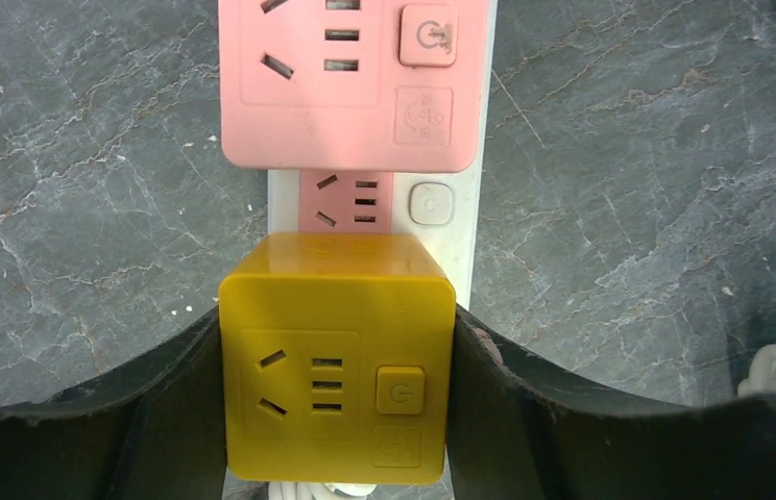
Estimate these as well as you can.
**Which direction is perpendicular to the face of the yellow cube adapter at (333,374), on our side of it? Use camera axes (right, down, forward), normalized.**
[0.06, 0.20, -0.98]

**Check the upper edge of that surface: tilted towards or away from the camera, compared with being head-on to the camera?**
Towards.

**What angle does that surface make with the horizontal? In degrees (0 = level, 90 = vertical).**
2 deg.

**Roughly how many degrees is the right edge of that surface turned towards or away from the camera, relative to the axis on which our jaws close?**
2 deg towards.

